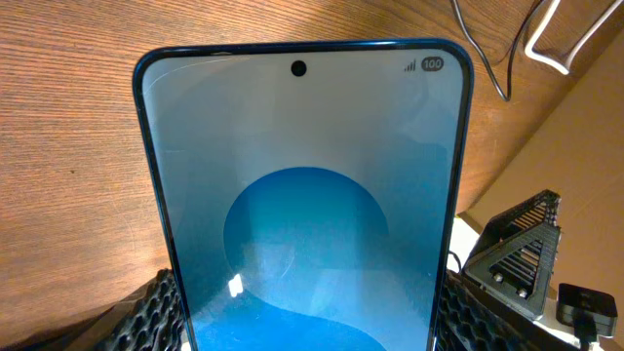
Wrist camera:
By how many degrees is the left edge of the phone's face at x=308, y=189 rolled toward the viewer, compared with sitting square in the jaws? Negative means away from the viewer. -1
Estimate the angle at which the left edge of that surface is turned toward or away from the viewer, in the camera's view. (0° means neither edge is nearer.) away from the viewer by 2 deg
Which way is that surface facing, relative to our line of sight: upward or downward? downward
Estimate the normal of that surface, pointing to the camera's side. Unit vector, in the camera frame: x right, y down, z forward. x=-0.01, y=0.35, z=-0.94
